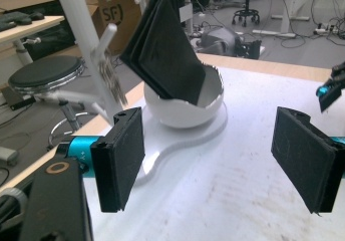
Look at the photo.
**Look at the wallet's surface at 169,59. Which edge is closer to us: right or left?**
the left edge

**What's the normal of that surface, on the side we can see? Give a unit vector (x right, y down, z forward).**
x=0.86, y=0.13, z=-0.50

